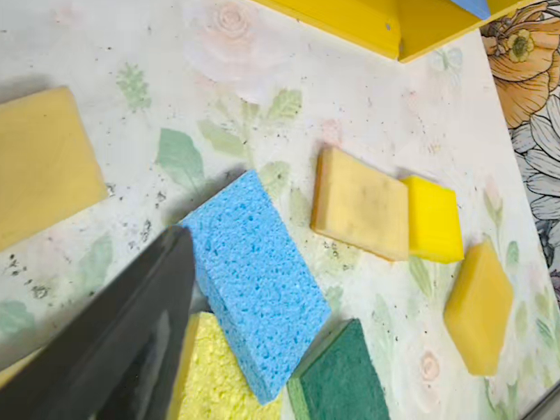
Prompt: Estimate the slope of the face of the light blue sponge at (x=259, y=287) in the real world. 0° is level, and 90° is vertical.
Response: 9°.

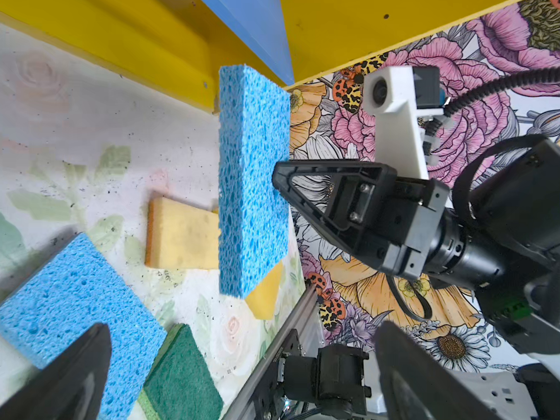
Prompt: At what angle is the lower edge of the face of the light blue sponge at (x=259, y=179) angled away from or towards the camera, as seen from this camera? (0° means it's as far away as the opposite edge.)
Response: 6° away from the camera.

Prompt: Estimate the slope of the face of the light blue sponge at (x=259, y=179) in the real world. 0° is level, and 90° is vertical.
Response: 14°.

